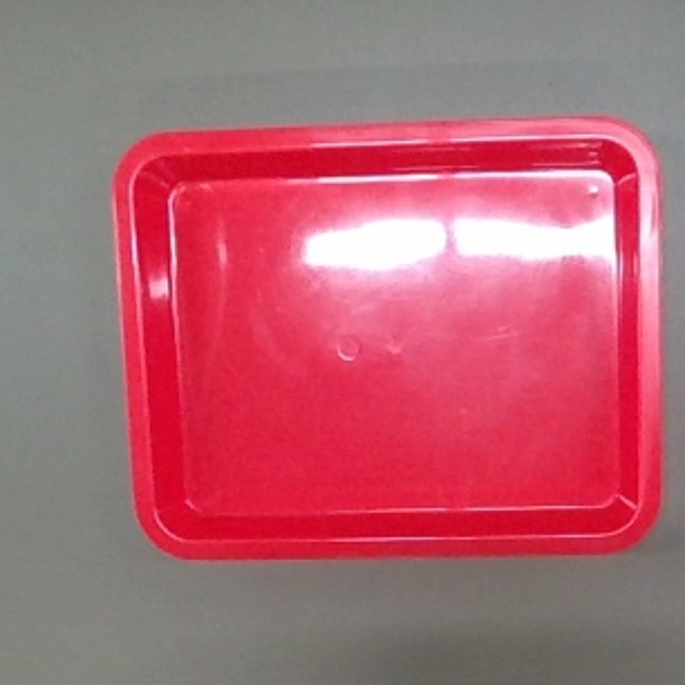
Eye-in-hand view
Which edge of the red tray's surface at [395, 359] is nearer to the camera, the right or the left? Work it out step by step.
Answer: Normal (right, down, forward): (-0.20, -0.01, -0.98)
Result: Right.
